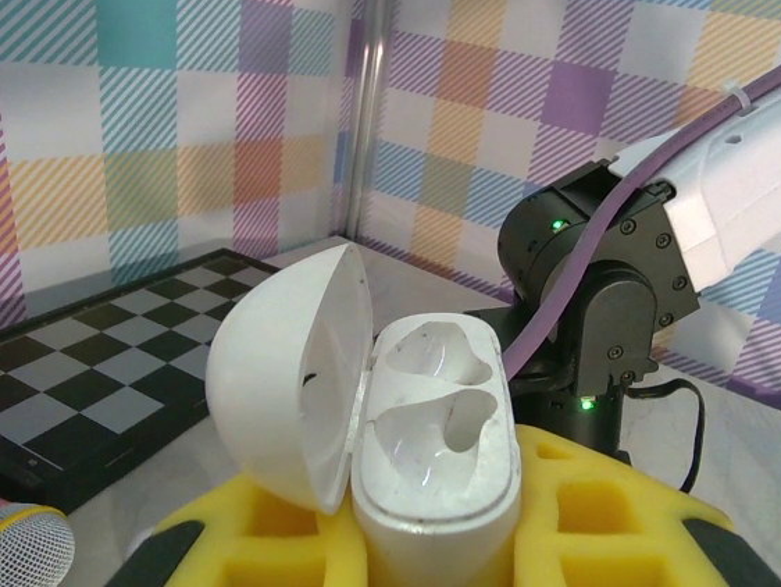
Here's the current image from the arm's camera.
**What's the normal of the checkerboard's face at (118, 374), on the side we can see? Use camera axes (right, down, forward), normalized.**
[0.14, -0.89, -0.44]

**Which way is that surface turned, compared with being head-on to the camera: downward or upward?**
Up.

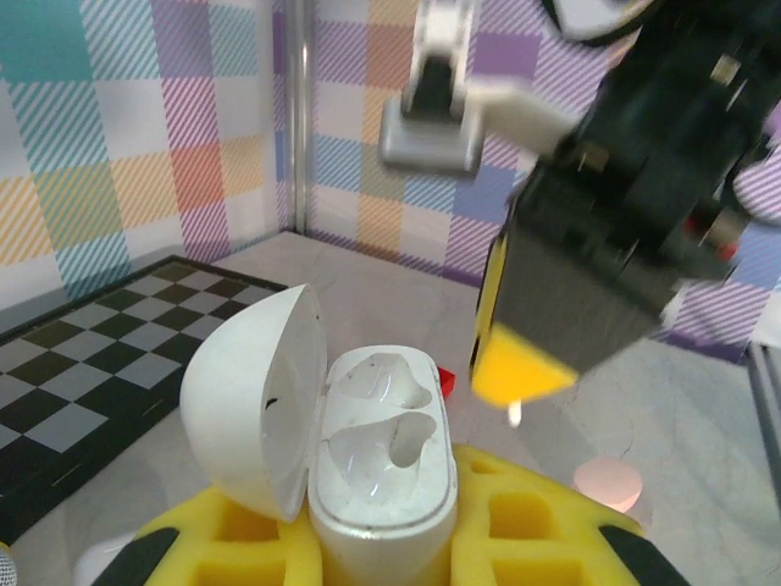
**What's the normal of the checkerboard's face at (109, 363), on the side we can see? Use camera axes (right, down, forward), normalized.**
[0.09, -0.88, -0.47]

